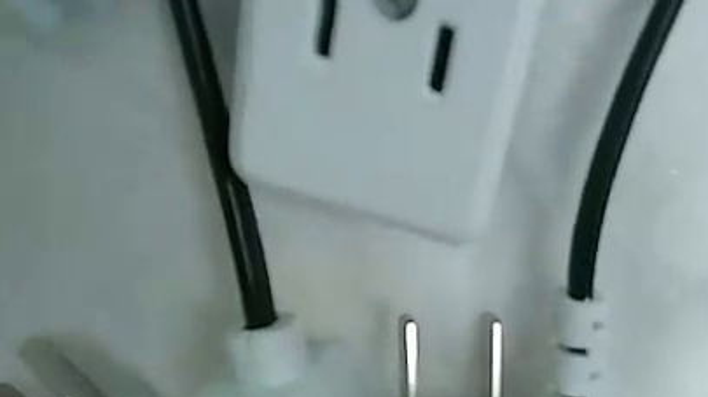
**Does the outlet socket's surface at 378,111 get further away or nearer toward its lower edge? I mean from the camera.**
further away

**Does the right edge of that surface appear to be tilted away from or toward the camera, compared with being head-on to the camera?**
toward

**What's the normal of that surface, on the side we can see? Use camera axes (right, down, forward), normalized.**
[-0.22, 0.34, -0.91]

